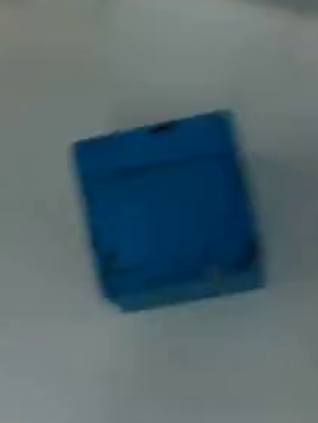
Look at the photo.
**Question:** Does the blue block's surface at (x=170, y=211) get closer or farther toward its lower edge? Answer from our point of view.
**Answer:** Closer.

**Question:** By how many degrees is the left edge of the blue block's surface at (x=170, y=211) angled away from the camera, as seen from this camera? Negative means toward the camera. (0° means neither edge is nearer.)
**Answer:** 5

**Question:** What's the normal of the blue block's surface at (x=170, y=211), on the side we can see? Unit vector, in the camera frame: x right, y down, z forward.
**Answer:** (-0.09, -0.23, -0.97)

